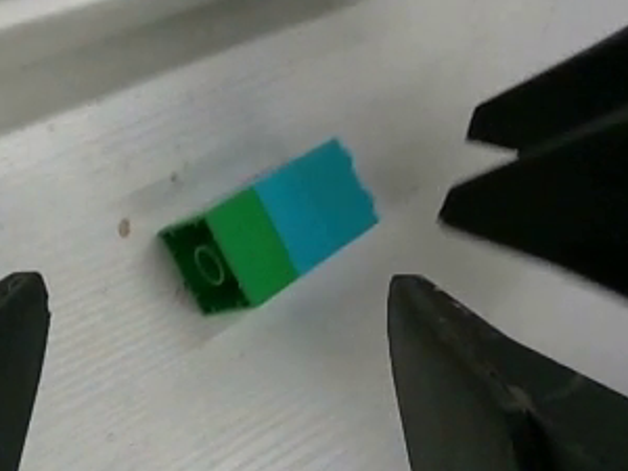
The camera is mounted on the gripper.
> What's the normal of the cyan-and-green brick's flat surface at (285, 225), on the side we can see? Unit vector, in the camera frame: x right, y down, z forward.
[0.58, -0.15, -0.80]
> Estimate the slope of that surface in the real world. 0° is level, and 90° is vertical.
1 degree
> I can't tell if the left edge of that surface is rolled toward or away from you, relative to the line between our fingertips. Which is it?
Toward
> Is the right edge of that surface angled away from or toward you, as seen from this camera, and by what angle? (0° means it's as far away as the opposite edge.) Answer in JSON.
{"direction": "away", "degrees": 34}
